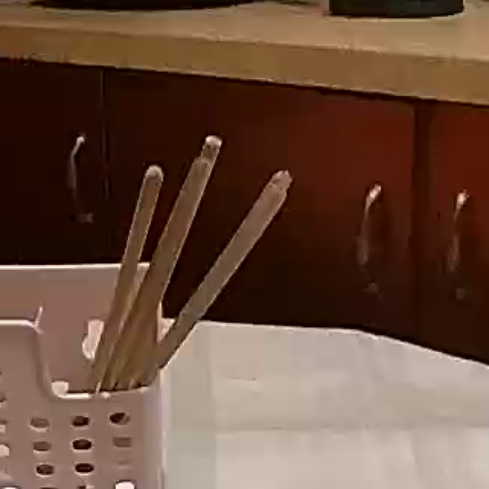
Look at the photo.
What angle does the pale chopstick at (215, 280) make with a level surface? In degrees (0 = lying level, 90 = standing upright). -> 55°
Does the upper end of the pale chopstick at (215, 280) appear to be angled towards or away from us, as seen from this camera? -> towards
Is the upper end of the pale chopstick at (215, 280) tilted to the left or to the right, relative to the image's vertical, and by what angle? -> right by 36°
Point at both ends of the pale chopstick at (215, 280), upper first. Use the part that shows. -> (290, 174) and (139, 384)
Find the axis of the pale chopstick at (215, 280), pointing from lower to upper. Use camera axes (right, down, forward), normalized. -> [0.47, -0.66, -0.59]
